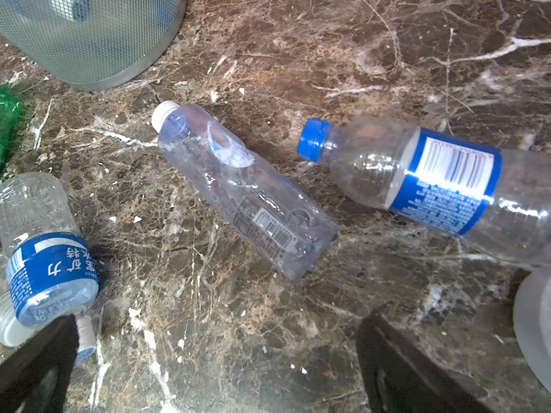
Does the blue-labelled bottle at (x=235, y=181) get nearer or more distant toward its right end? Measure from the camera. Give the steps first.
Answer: Ends: right (x=318, y=260); left (x=157, y=107)
Axis, left to right (right, down, forward): x=0.73, y=0.64, z=-0.23
Result: Nearer
